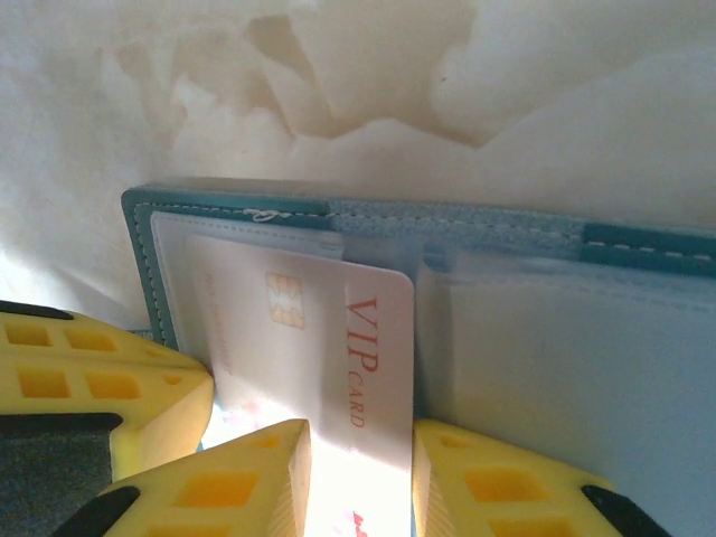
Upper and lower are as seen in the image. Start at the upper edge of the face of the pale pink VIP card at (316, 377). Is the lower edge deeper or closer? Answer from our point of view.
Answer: deeper
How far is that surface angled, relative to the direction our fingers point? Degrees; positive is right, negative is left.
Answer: -29
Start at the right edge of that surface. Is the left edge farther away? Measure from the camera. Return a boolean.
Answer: true
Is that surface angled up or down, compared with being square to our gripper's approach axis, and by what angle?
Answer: up by 4 deg
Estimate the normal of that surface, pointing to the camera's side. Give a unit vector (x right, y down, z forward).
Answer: x=-0.48, y=0.32, z=-0.82
